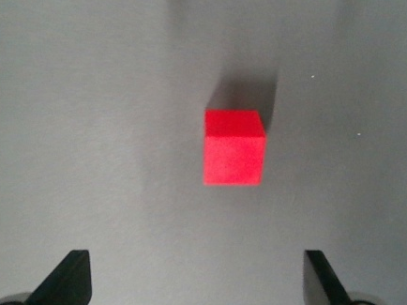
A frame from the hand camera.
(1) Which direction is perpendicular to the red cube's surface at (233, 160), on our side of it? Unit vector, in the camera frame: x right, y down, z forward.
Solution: (0.04, 0.54, -0.84)
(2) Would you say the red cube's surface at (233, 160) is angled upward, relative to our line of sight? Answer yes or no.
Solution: no
